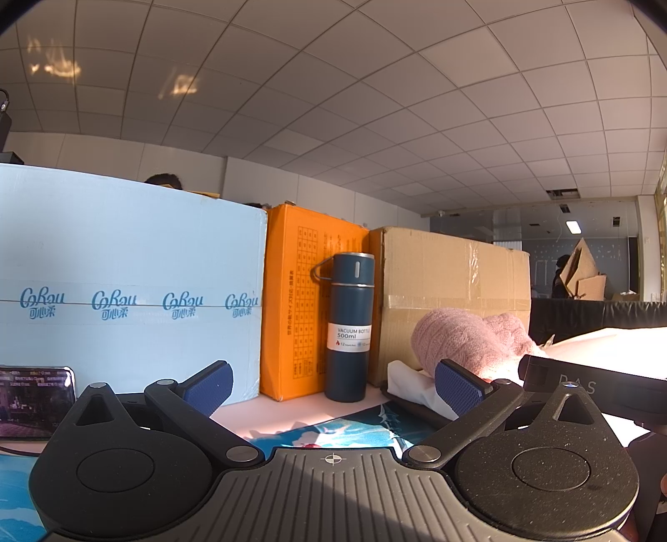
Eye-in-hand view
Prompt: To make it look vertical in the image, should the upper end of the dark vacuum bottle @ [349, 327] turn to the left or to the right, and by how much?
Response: Turn it to the left by 5 deg

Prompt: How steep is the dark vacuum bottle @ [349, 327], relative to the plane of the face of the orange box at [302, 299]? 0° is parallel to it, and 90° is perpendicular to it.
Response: 3 deg

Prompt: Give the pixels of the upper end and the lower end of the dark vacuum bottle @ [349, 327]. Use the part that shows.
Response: [355, 252] and [342, 401]

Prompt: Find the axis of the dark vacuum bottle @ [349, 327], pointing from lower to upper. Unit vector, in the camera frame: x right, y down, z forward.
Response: [0.09, -0.99, 0.06]

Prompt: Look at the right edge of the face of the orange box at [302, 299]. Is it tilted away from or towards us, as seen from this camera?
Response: Away from us

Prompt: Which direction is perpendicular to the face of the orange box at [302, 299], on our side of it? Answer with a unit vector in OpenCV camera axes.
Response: [0.72, -0.03, -0.69]

